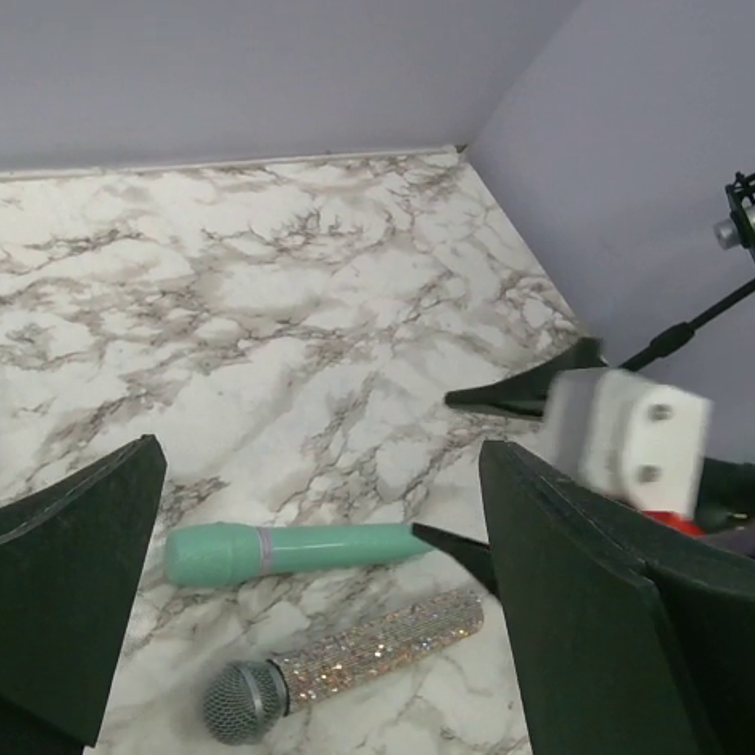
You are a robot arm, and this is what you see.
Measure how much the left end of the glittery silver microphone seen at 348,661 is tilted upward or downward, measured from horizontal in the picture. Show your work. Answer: Ends: left 205,722; right 482,603
Result: 23 degrees down
